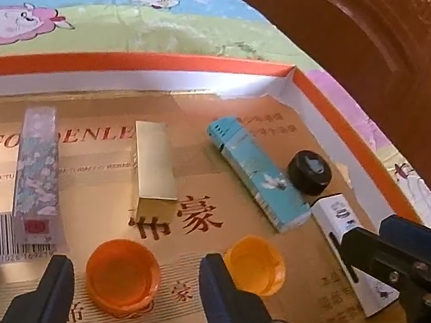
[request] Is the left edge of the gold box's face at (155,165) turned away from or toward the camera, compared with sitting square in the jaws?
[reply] toward the camera
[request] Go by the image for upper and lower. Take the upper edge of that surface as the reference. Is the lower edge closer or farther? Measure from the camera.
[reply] closer
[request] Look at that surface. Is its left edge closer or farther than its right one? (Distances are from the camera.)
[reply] closer
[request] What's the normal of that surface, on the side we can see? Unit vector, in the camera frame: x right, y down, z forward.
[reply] (0.31, -0.74, -0.60)
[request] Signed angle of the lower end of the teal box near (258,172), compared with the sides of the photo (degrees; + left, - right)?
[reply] -37
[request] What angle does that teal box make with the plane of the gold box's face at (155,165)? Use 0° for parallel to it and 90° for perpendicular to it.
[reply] 4 deg
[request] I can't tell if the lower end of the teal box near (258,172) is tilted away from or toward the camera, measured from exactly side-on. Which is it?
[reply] toward the camera
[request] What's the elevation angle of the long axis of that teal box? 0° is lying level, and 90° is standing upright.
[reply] 2 deg
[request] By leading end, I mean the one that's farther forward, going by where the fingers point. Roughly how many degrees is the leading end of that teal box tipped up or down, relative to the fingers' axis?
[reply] 37 deg up
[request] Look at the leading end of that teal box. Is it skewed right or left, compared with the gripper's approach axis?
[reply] left
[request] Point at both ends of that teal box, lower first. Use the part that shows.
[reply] (298,226) and (216,118)
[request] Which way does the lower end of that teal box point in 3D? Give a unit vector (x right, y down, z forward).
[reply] (0.52, 0.71, -0.48)
